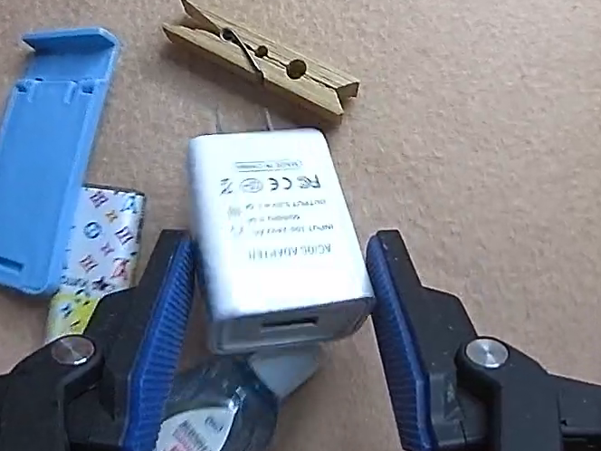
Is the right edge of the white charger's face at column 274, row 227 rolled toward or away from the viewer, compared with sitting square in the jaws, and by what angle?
5 deg away from the viewer.
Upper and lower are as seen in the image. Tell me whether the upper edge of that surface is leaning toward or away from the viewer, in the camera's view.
Away from the viewer.
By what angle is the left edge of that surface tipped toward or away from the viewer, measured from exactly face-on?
6 deg toward the viewer.
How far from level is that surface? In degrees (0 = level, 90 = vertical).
21 deg.
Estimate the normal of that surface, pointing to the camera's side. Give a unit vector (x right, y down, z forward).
(0.13, -0.47, -0.87)
